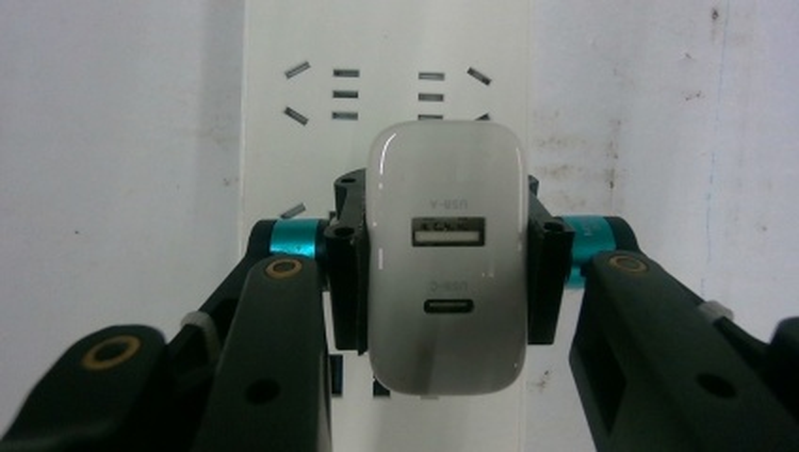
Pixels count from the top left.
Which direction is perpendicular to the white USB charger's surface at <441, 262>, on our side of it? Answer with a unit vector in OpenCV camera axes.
(-0.03, 0.04, -1.00)
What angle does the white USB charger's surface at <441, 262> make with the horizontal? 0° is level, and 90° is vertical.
4°
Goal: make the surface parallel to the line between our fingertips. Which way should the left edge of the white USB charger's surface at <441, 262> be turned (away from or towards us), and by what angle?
Turn it 2° towards us
